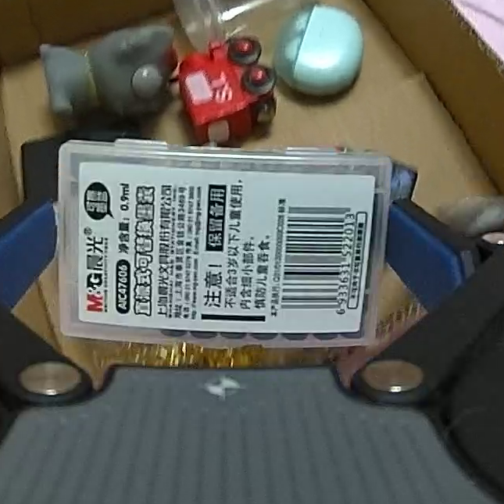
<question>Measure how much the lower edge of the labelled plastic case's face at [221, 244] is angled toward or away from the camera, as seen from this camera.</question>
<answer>6 deg away</answer>
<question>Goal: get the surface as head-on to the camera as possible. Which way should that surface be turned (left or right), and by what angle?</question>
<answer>turn it 1 deg left</answer>
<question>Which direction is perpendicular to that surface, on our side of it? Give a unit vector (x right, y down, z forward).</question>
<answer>x=0.06, y=0.12, z=-0.99</answer>
